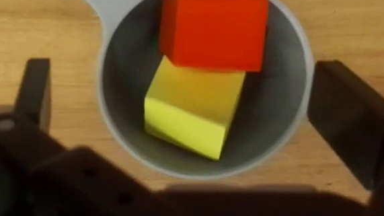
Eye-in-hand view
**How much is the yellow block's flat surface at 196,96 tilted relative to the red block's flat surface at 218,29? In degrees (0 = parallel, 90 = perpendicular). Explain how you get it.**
Normal (right, down, forward): (0.17, -0.39, -0.91)
Other normal: (0.11, 0.37, -0.92)
Result: 45 degrees

